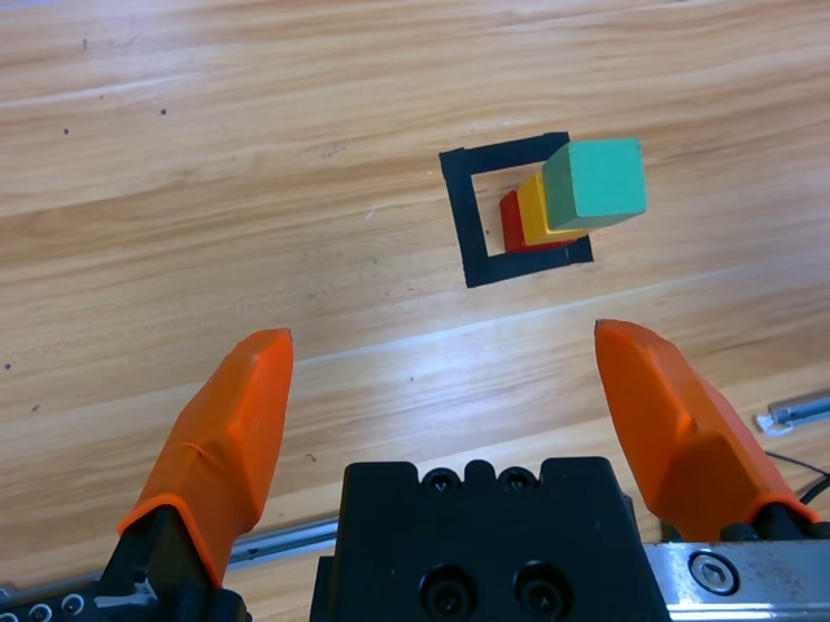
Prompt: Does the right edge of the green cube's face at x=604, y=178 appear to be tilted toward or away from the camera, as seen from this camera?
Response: away

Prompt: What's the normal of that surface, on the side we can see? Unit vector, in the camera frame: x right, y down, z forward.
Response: (0.11, -0.01, -0.99)

